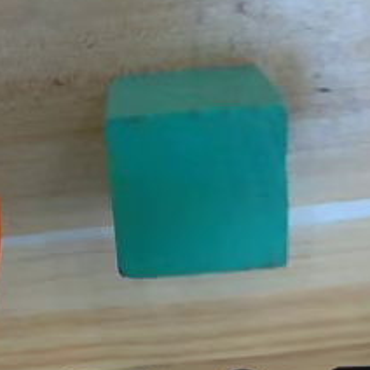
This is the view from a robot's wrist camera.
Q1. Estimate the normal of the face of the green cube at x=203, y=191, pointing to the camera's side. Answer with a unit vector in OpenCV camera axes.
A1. (0.07, 0.36, -0.93)

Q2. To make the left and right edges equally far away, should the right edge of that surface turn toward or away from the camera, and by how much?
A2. Turn it toward the camera by 6 degrees

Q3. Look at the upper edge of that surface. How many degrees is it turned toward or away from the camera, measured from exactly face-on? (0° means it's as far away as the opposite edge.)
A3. Toward the camera by 22 degrees

